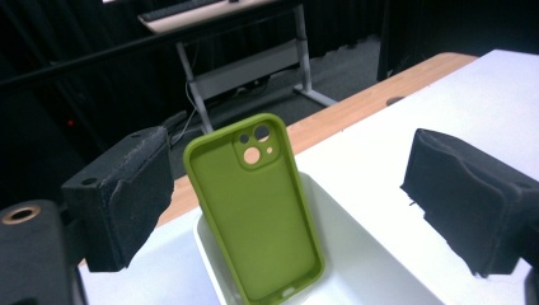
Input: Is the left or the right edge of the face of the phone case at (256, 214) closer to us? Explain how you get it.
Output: Normal (right, down, forward): x=0.37, y=0.17, z=-0.91
Result: Left
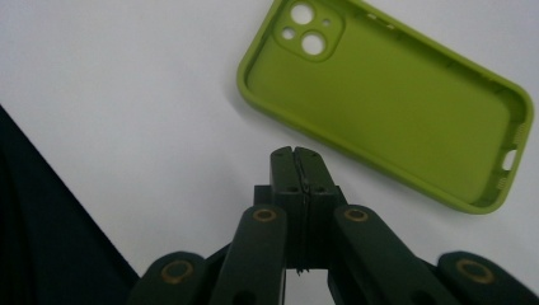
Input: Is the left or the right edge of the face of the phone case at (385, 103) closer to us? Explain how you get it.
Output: Normal (right, down, forward): x=0.09, y=-0.09, z=-0.99
Result: Left
